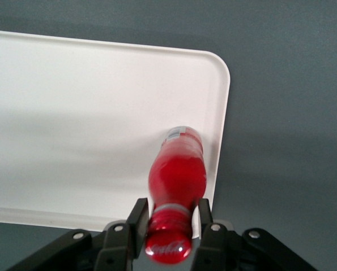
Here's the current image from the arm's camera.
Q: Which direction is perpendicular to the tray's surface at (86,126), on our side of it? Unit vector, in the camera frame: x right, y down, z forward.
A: [-0.07, 0.25, -0.97]
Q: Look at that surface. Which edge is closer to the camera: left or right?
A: the right edge
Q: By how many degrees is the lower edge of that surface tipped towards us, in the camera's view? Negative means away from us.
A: -13
